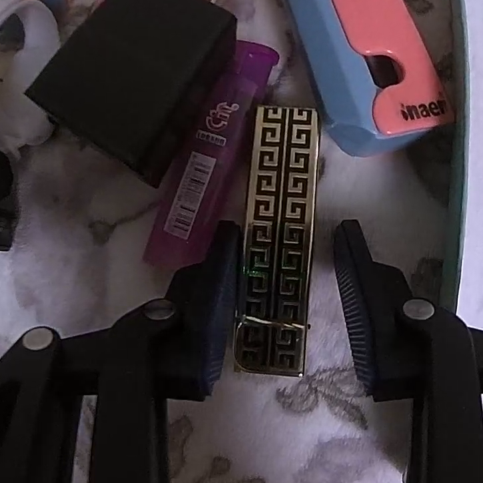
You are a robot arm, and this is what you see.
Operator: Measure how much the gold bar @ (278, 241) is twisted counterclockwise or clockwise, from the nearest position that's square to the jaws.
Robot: Clockwise by 4 degrees
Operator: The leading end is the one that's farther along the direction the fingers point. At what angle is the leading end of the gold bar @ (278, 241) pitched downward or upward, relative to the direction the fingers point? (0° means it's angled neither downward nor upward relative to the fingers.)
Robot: Upward by 57 degrees
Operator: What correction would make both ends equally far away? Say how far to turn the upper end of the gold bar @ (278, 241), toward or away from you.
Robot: Turn it toward me by 2 degrees
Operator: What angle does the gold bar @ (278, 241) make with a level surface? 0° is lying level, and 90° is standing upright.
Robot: 0 degrees
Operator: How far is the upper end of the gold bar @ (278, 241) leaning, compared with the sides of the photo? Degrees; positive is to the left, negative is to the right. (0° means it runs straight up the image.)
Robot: -3
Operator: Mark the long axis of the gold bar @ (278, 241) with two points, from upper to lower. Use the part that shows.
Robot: (285, 106) and (270, 375)
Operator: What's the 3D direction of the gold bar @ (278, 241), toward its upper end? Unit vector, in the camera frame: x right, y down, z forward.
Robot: (0.07, -1.00, 0.02)
